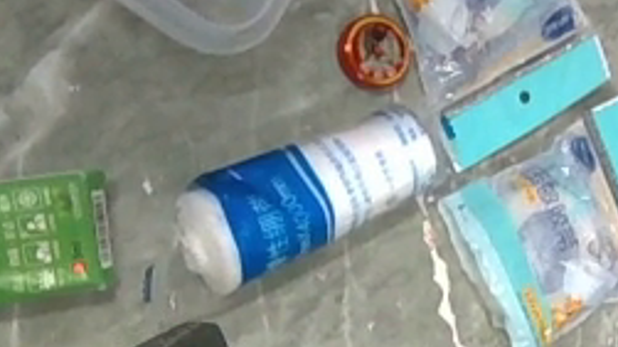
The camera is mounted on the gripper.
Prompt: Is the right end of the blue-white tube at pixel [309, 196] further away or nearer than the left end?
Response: Further away.

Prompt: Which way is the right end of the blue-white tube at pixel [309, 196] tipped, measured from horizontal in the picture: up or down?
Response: Up.

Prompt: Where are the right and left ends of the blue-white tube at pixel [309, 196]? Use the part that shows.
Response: [431, 139] and [182, 256]

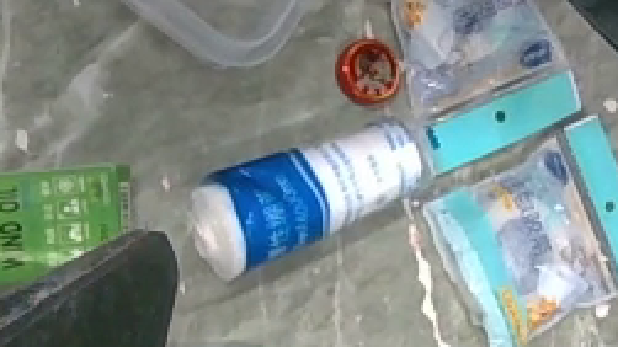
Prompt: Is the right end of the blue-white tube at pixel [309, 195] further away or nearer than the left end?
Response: Further away.

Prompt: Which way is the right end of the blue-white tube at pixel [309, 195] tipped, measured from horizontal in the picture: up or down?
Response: Up.

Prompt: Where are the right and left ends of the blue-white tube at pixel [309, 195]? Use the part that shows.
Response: [421, 154] and [193, 238]

